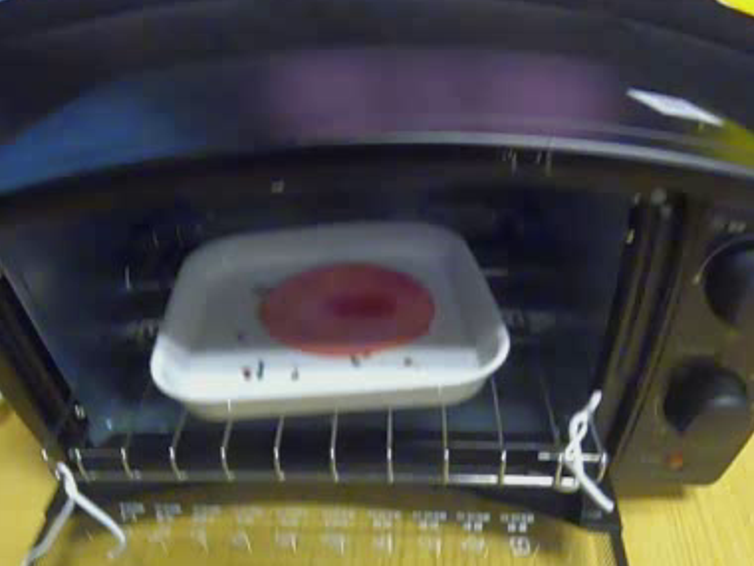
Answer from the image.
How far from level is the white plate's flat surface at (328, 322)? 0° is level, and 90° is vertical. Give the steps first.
Normal (right, down, forward): [-0.06, -0.84, -0.54]
Up: [-0.06, -0.84, -0.54]
Result: 0°
